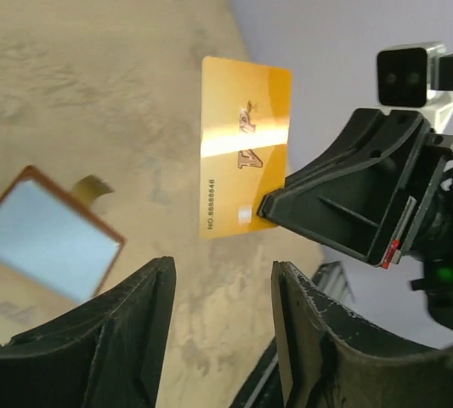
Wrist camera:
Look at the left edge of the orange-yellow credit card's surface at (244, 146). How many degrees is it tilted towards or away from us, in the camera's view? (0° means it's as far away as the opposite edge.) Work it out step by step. Normal (right, down, forward): (0.52, 0.23, -0.82)
Result: 34° towards us
